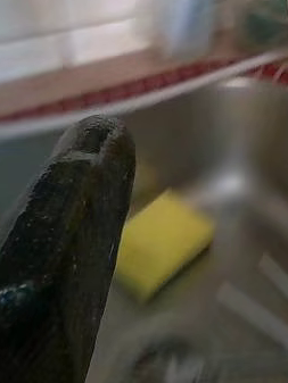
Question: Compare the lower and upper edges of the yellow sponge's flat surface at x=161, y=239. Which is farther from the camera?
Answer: upper

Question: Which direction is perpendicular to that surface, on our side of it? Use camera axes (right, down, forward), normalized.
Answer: [0.01, -0.63, -0.78]

